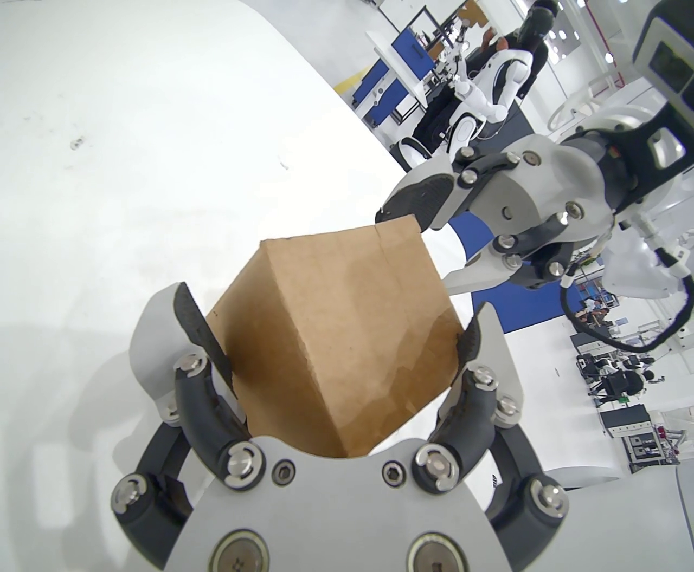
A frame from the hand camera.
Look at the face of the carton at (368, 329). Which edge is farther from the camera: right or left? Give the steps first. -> Normal (right, down, forward): x=0.45, y=-0.32, z=-0.83
Result: right
